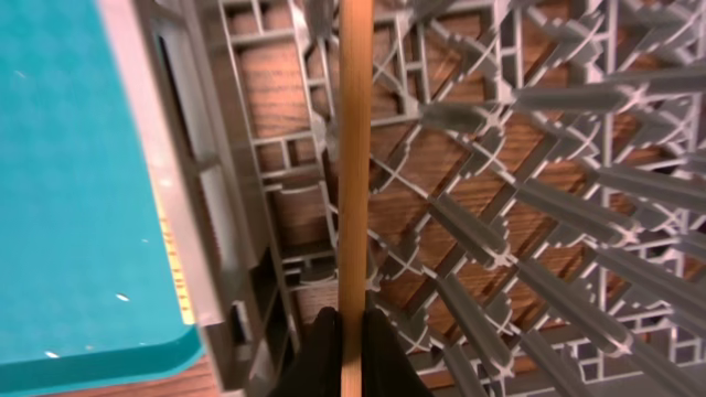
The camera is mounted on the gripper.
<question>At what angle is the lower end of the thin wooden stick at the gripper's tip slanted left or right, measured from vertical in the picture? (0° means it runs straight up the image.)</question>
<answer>Left by 1°</answer>
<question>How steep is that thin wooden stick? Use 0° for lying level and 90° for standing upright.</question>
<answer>1°</answer>
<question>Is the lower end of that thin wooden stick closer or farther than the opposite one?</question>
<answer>Farther</answer>
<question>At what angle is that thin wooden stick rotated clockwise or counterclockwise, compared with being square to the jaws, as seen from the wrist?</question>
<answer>Clockwise by 1°</answer>
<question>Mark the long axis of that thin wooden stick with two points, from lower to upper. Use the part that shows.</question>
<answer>(x=350, y=396) and (x=357, y=0)</answer>
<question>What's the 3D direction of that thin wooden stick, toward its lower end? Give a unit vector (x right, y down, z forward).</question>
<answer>(-0.02, 0.96, 0.27)</answer>
